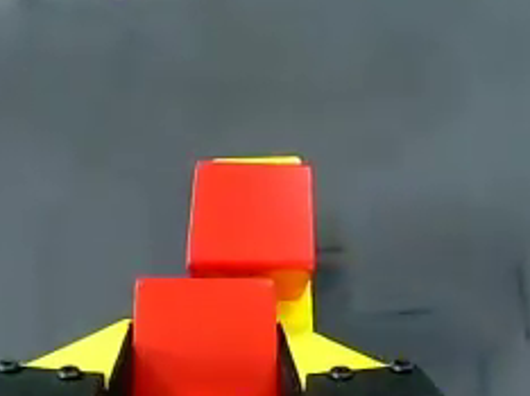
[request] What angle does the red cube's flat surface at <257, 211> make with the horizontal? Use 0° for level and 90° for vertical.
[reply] 1°
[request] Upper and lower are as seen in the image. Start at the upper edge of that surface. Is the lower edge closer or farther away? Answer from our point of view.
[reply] Closer
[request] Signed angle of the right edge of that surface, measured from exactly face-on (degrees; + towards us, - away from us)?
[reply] -2
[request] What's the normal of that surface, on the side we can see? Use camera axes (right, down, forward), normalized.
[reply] x=0.05, y=-0.45, z=-0.89
